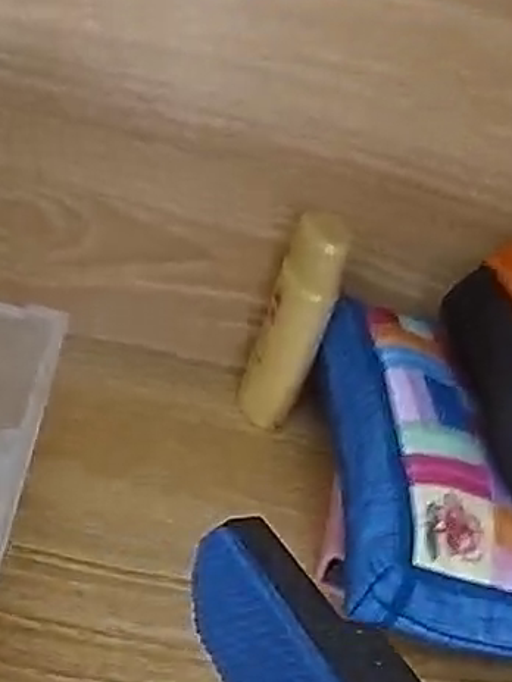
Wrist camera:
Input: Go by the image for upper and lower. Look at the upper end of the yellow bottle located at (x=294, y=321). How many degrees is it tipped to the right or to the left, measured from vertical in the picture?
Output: 20 degrees right
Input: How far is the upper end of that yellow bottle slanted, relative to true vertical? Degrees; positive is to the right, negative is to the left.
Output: -1
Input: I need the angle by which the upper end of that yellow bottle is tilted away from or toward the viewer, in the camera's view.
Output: 27 degrees toward
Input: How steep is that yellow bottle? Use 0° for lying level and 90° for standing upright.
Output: 89 degrees
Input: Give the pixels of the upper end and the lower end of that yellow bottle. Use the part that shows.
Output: (x=330, y=215) and (x=254, y=426)
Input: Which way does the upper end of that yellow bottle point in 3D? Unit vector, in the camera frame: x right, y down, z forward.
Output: (0.30, -0.83, -0.47)
